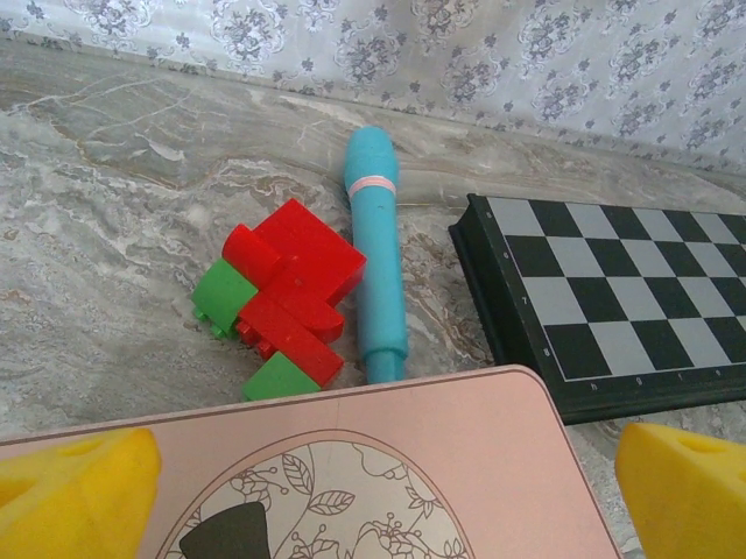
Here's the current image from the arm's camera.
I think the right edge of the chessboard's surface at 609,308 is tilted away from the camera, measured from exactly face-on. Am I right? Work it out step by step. Normal (right, down, forward): (0.27, -0.56, -0.78)
Result: yes
